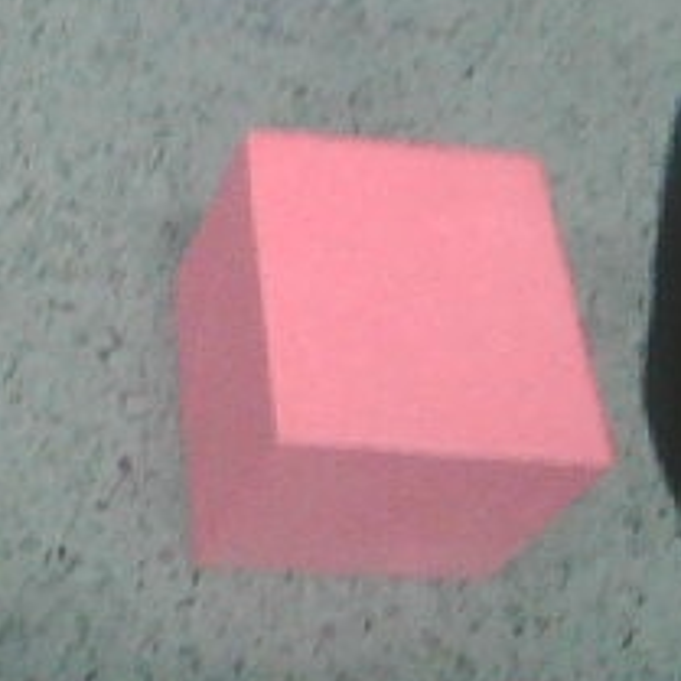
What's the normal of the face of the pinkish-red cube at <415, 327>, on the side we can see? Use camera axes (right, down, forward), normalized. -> (0.30, -0.42, -0.86)
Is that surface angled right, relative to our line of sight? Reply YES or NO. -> YES
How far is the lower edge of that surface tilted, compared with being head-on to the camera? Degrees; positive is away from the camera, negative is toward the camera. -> -27
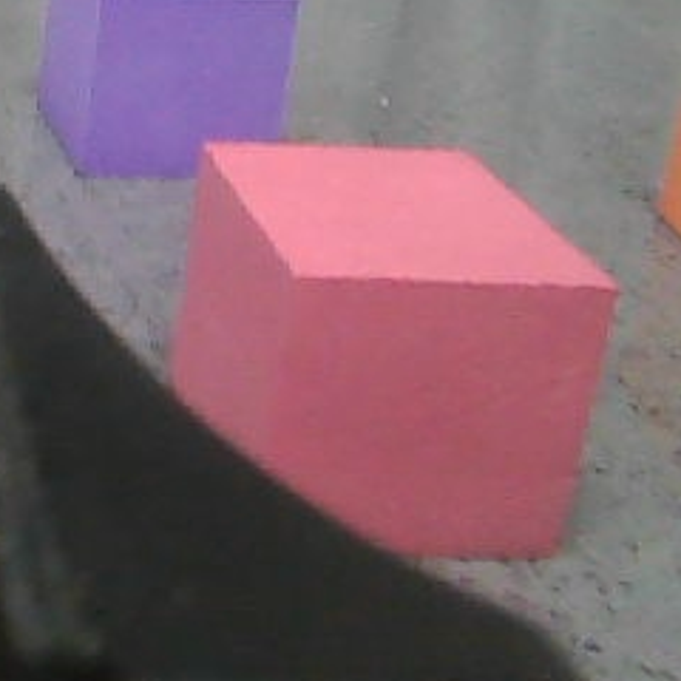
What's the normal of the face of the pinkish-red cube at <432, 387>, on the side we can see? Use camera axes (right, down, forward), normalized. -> (0.32, 0.51, -0.80)
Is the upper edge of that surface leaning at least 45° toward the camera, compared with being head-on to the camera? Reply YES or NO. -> NO
